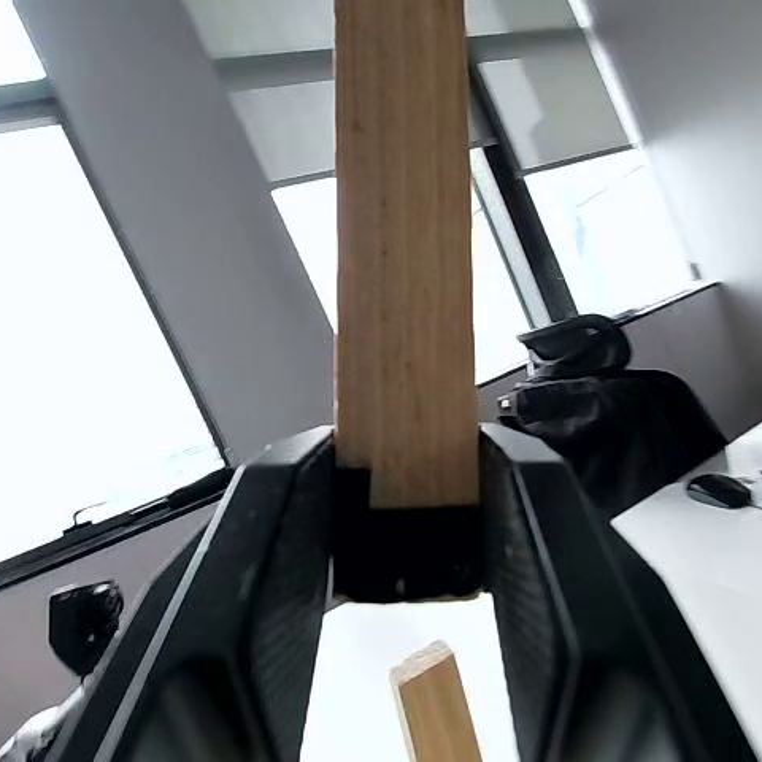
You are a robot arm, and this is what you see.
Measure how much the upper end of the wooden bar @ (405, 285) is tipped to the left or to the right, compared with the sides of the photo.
0 degrees

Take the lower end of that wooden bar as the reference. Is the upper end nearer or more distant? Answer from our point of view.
More distant

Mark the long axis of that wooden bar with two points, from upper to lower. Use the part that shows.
(404, 0) and (404, 506)

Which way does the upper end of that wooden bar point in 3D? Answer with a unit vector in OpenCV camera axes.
(0.01, -0.99, 0.17)

